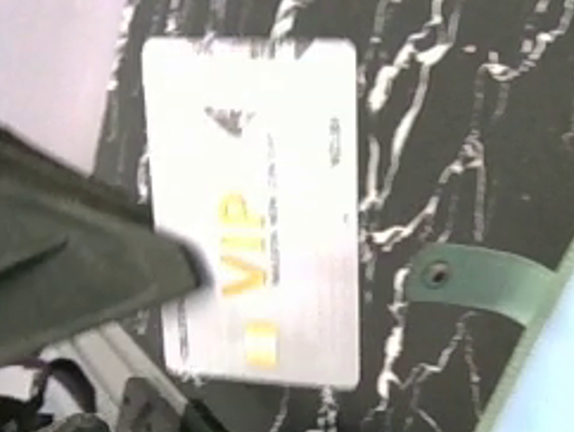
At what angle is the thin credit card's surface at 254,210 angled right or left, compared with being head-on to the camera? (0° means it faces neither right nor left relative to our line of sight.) 23° left
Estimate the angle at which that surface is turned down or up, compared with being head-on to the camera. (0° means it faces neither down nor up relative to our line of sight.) 11° down
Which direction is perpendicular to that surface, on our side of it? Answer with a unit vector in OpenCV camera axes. (-0.36, 0.18, -0.91)
